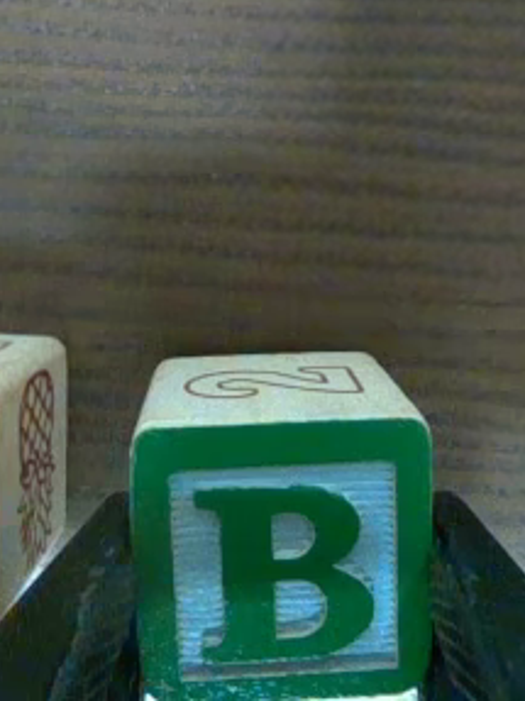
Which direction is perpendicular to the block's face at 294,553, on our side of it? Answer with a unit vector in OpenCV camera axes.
[0.07, 0.16, -0.98]
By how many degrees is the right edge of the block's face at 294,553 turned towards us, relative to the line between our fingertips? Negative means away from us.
-4
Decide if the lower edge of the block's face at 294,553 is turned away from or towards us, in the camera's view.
Away
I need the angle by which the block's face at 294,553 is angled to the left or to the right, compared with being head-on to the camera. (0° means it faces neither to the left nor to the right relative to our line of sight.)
6 degrees right
